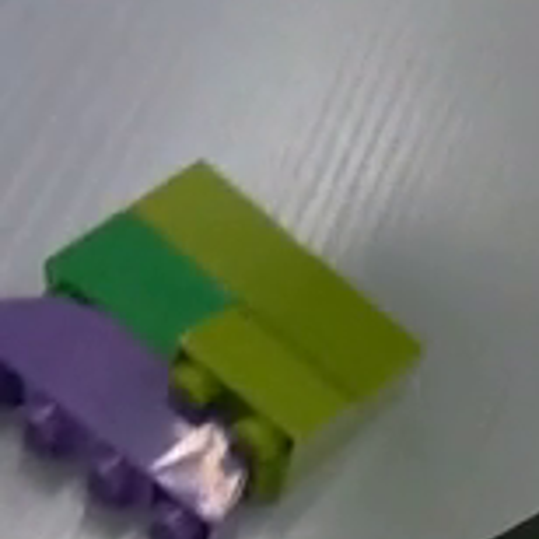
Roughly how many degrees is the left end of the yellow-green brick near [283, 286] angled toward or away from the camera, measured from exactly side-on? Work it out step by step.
Ends: left [165, 184]; right [393, 381]
Axis, right to left (right, down, forward): [-0.68, -0.69, 0.27]
Result: Away from the camera by 15 degrees
